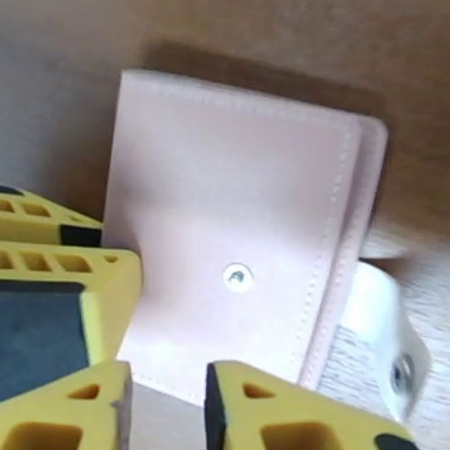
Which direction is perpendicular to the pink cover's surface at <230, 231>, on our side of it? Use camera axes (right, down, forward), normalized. x=-0.30, y=0.28, z=-0.91
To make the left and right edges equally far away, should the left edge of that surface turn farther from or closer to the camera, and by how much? Turn it 18° closer to the camera
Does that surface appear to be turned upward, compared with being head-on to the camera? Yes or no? No
